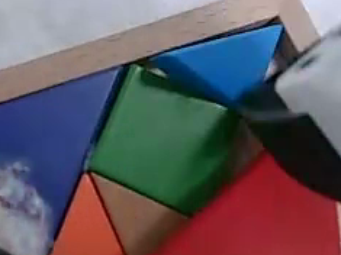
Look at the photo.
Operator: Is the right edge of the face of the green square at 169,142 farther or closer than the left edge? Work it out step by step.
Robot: Normal (right, down, forward): x=0.34, y=-0.31, z=-0.89
Result: farther
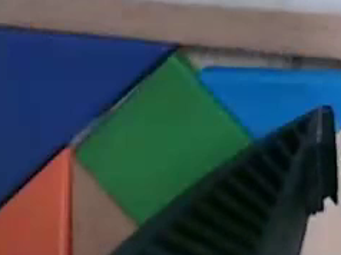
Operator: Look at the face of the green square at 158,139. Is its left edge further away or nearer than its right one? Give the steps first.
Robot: Normal (right, down, forward): x=-0.34, y=0.21, z=-0.92
Result: further away
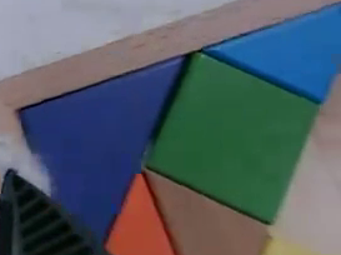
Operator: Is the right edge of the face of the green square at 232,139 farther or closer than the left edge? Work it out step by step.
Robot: Normal (right, down, forward): x=0.34, y=-0.16, z=-0.92
Result: farther
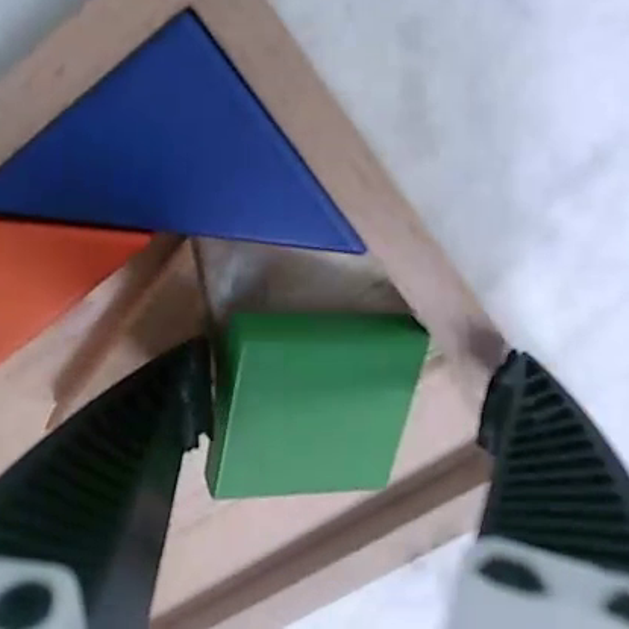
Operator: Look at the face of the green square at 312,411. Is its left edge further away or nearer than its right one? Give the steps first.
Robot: Normal (right, down, forward): x=0.24, y=0.43, z=-0.87
Result: nearer
